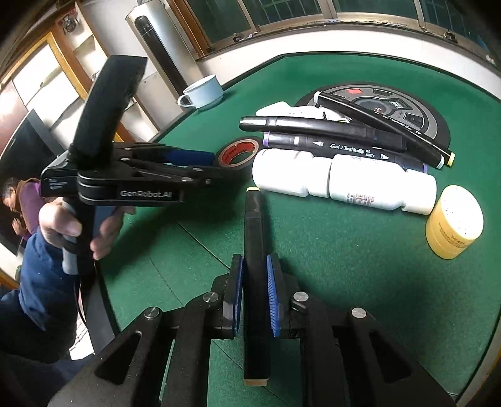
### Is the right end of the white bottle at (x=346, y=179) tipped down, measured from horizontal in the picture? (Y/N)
Y

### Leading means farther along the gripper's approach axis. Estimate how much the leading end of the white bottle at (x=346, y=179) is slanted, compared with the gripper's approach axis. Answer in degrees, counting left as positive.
57

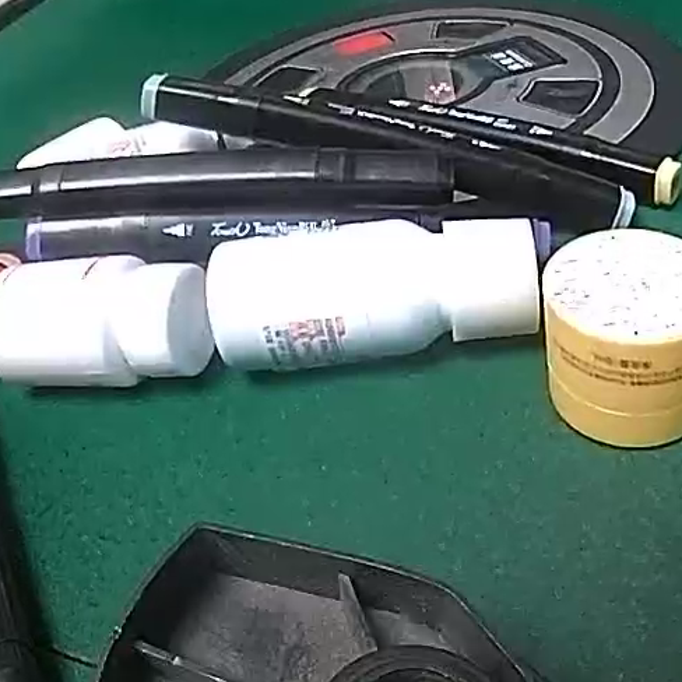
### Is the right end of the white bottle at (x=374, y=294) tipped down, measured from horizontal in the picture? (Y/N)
N

